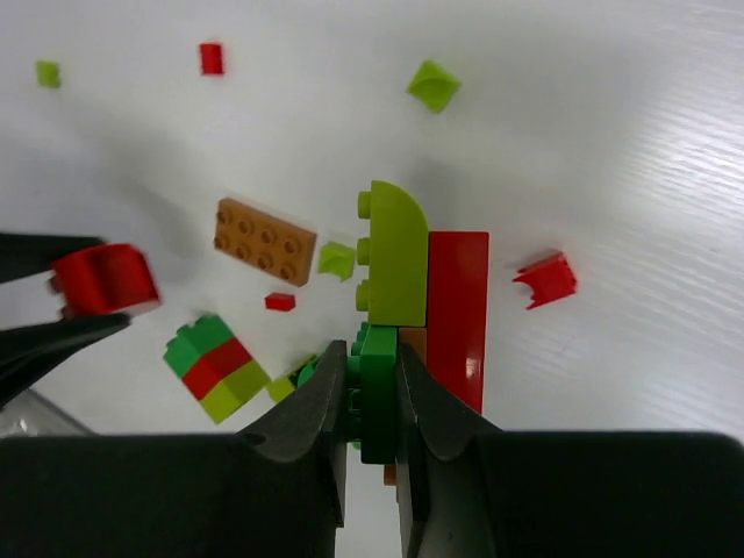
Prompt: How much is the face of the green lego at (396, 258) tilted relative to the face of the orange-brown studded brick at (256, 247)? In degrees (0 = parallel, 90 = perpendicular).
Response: 25 degrees

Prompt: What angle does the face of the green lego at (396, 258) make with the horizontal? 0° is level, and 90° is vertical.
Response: 25 degrees

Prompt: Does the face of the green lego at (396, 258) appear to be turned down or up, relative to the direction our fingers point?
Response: up

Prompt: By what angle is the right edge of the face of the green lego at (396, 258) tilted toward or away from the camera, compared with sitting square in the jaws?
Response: toward by 4 degrees

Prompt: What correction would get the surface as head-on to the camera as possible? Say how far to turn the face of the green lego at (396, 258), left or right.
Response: turn it right by 1 degree

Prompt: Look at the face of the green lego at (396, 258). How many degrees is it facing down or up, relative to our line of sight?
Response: down by 2 degrees

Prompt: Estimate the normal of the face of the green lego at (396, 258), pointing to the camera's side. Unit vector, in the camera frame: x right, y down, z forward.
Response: [-0.07, 0.08, -0.99]

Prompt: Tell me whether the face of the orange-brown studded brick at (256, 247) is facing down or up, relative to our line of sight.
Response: down

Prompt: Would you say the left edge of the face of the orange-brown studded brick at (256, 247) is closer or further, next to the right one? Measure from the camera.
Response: further

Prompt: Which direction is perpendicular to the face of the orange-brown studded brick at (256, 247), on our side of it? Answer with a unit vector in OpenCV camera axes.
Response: [-0.43, 0.26, -0.86]

